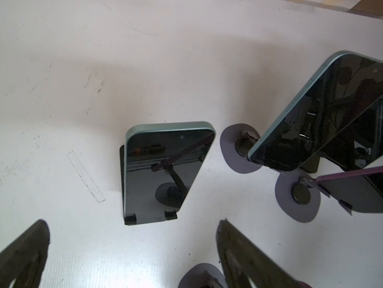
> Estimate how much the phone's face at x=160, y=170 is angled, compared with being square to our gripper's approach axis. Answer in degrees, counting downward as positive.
15
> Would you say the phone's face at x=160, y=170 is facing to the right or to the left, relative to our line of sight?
right
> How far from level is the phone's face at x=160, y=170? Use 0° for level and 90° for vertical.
55 deg
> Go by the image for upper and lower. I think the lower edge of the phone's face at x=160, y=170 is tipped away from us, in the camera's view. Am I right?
yes
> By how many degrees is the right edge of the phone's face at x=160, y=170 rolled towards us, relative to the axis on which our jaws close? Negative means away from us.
-4
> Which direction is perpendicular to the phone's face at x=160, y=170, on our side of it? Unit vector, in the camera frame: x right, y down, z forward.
(0.29, 0.71, -0.64)
